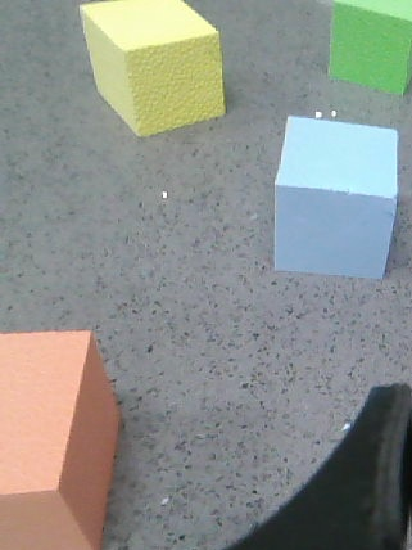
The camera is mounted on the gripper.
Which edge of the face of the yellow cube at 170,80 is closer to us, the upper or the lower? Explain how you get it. Normal (right, down, forward): (0.47, 0.62, -0.63)
Result: Upper
